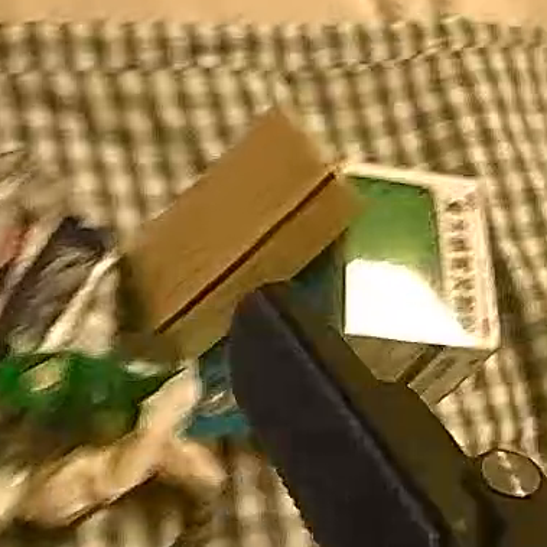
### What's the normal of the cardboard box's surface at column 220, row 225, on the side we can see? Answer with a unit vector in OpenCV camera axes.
(-0.61, -0.46, -0.64)

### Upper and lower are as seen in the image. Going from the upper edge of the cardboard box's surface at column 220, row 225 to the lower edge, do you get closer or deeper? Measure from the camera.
Closer.

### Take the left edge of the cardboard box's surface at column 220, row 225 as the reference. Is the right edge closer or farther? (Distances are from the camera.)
Closer.

